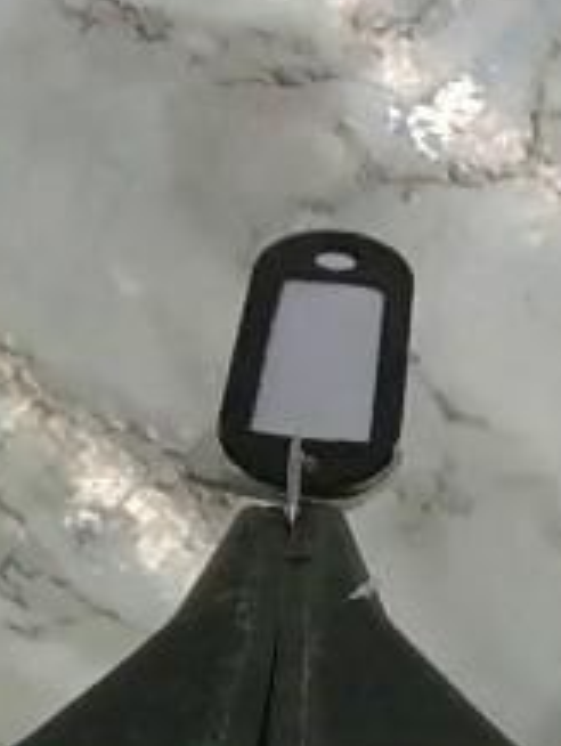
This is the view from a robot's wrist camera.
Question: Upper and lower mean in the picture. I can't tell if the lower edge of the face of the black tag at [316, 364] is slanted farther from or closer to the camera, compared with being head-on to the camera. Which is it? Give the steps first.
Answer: Normal (right, down, forward): (0.01, -0.74, -0.67)
Result: Closer to the camera.

